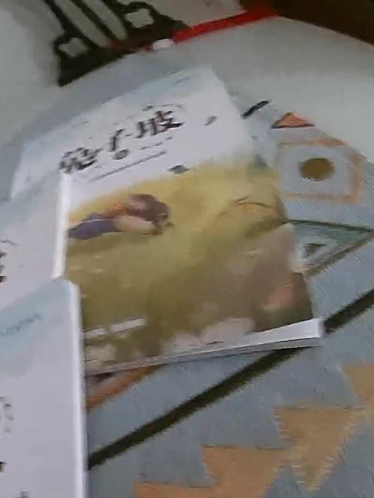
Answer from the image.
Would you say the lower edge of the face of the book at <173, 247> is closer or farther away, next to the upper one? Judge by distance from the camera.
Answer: Closer
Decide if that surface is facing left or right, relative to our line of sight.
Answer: Left
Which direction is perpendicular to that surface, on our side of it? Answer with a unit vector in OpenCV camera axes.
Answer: x=-0.37, y=-0.63, z=-0.69
